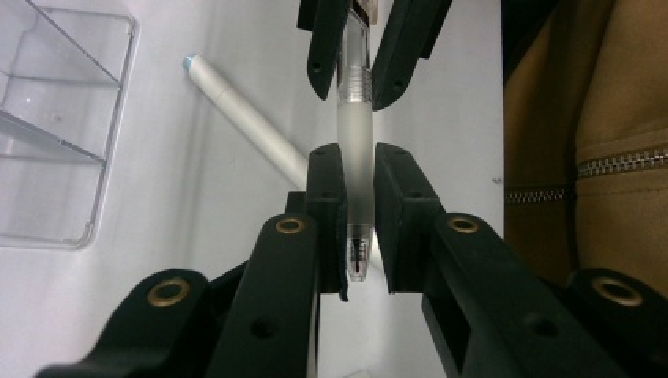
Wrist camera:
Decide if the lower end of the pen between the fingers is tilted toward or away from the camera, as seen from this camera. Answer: toward
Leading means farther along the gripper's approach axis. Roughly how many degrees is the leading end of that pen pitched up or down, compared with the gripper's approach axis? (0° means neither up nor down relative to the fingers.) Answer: up by 64°
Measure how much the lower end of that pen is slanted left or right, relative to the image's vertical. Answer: right by 2°
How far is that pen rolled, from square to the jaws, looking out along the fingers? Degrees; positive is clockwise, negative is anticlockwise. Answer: -1
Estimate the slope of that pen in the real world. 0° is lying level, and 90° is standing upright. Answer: 3°
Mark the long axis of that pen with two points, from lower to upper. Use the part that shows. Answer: column 360, row 281 and column 351, row 8
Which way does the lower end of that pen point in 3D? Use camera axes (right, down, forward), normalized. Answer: [0.02, 0.99, -0.14]
